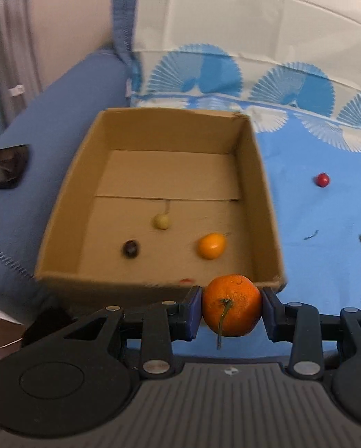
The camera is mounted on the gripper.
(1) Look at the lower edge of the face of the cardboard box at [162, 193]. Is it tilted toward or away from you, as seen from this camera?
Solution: toward
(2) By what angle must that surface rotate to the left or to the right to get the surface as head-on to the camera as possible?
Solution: turn it 3° right
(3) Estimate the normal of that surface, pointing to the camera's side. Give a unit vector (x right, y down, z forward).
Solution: [0.01, -0.58, -0.82]
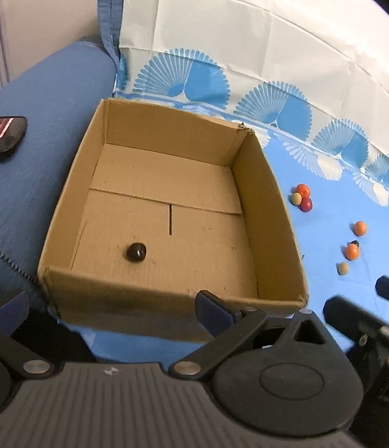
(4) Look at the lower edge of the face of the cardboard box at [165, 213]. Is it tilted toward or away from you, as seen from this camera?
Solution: toward
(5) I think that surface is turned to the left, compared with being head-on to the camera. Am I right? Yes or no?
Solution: no
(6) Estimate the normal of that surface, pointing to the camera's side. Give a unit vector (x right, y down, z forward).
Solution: [0.31, -0.59, -0.74]
